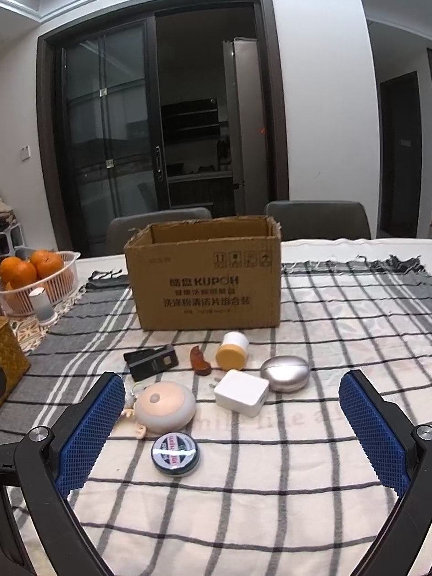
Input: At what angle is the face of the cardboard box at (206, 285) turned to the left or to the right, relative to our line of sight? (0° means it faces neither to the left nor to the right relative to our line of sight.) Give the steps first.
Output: Normal (right, down, forward): (-0.10, 0.46, -0.88)
Result: 8° to the left
